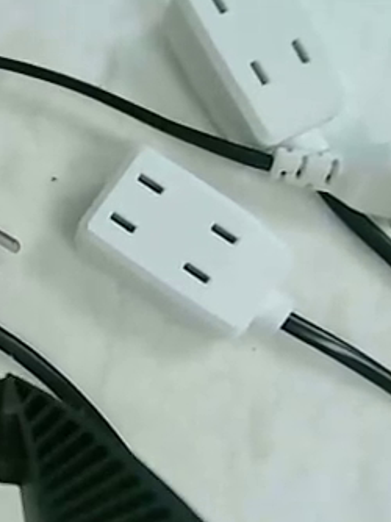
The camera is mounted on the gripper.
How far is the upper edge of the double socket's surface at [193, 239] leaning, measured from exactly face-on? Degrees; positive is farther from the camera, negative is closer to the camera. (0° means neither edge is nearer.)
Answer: 15
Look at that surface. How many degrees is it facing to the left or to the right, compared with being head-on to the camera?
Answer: 13° right
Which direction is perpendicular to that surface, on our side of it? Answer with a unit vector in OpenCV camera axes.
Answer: [0.22, -0.23, -0.95]
